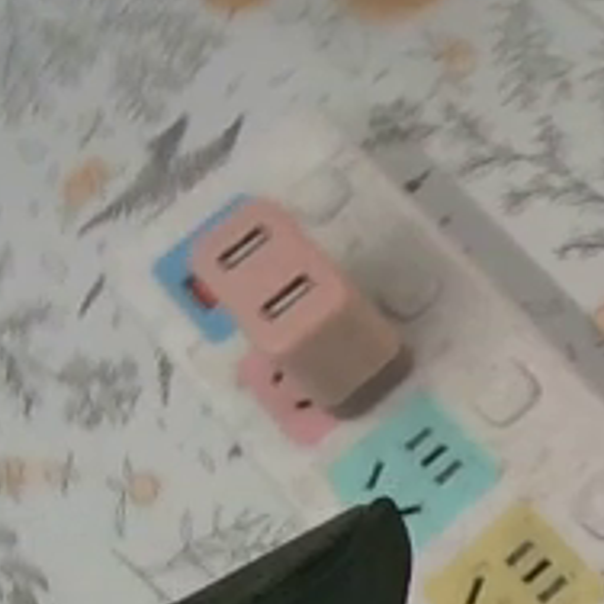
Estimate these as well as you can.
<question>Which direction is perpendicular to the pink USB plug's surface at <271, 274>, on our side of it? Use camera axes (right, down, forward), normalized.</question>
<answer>[-0.40, -0.43, -0.81]</answer>
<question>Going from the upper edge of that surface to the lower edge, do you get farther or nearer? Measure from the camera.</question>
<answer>Nearer.</answer>
